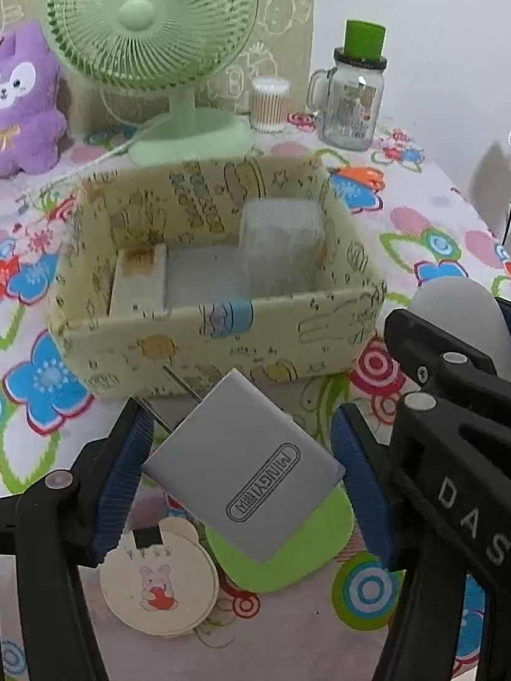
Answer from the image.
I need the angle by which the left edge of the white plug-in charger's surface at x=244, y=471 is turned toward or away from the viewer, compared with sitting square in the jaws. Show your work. Normal (right, down, forward): (0.14, -0.17, -0.98)
Line between the fingertips: (1.00, 0.00, 0.06)
Result: 5° toward the viewer
